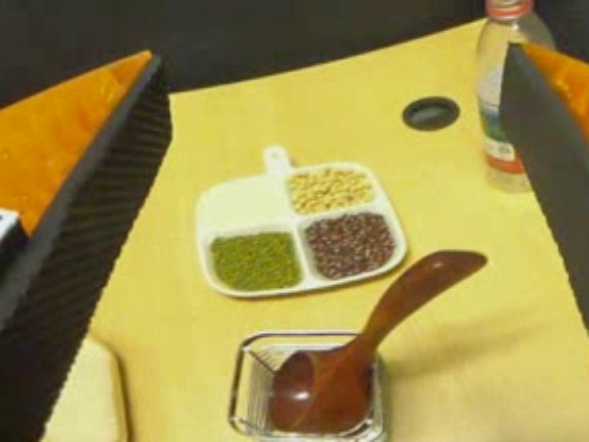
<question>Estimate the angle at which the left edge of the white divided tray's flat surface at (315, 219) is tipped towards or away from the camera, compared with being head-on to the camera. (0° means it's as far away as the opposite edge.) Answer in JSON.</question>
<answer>{"direction": "away", "degrees": 17}</answer>
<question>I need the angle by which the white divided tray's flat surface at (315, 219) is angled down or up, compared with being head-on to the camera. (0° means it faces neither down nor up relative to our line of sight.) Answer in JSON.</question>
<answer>{"direction": "up", "degrees": 34}</answer>
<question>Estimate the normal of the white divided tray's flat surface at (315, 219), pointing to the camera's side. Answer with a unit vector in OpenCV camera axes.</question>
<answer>(-0.26, -0.55, -0.79)</answer>
